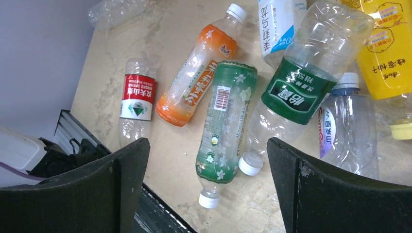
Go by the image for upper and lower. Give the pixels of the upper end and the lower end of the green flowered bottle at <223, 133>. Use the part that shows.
<239, 61> and <206, 207>
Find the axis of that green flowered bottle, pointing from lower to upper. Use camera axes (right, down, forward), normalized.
(0.22, -0.98, -0.03)
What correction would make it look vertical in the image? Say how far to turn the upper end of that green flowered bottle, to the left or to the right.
turn it 13° left
